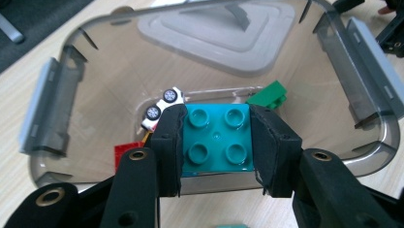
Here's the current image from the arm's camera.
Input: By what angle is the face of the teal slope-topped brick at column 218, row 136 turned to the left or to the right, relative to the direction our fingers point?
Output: 2 degrees to the left
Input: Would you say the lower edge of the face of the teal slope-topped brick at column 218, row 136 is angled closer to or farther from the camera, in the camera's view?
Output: Closer to the camera
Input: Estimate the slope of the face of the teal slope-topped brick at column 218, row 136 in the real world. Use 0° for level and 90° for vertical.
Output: 11 degrees
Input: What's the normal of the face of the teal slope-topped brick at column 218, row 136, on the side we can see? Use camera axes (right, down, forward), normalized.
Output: [-0.01, -0.27, -0.96]
